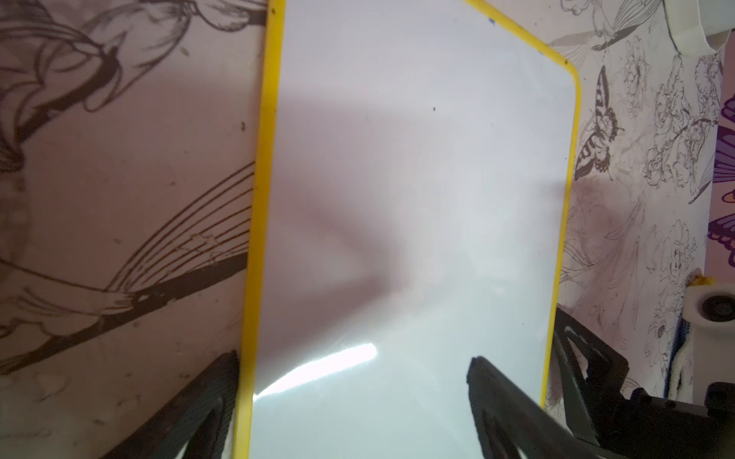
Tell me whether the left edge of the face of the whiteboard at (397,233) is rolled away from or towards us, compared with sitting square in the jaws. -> towards
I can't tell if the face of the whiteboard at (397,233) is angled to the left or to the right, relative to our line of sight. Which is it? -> right
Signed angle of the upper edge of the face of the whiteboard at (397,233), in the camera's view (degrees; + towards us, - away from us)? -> 8
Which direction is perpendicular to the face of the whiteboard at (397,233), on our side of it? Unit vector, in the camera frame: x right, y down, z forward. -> [0.48, 0.10, -0.87]
